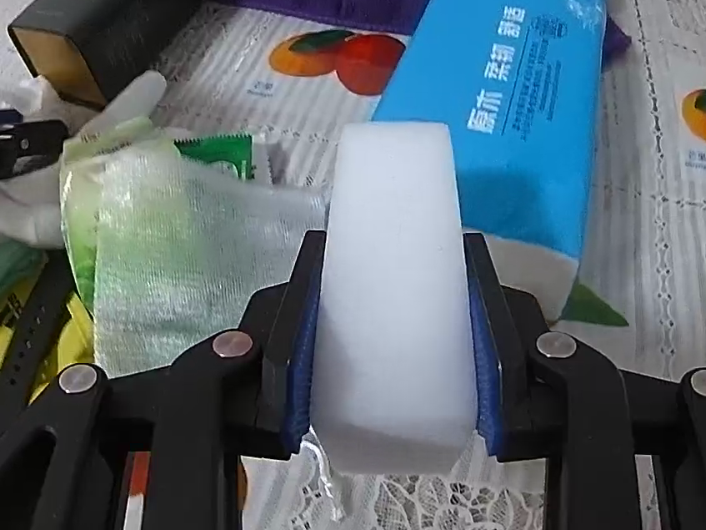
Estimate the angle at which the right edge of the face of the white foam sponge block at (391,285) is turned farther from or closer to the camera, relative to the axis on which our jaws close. 3° closer to the camera.
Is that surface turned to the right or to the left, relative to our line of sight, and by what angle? 3° to the left.
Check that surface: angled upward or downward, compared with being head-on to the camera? Upward.
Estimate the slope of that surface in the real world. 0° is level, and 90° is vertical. 9°.
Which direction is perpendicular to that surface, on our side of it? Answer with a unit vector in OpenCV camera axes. x=-0.10, y=-0.57, z=-0.81
